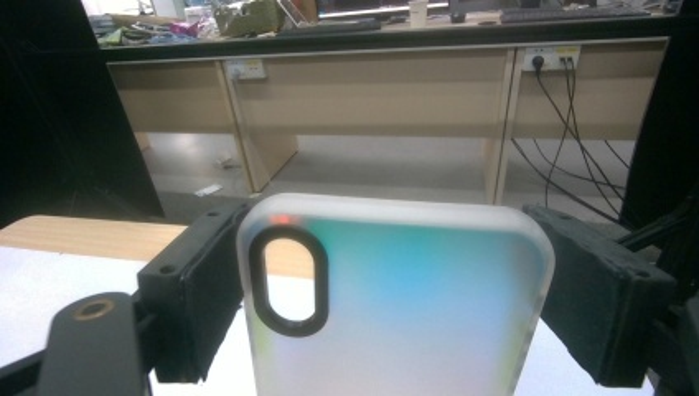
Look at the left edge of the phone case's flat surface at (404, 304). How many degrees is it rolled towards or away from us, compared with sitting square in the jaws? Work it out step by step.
Normal (right, down, forward): [-0.03, 0.39, -0.92]
Line between the fingertips: [1.00, 0.01, 0.01]
Result: Away by 2 degrees
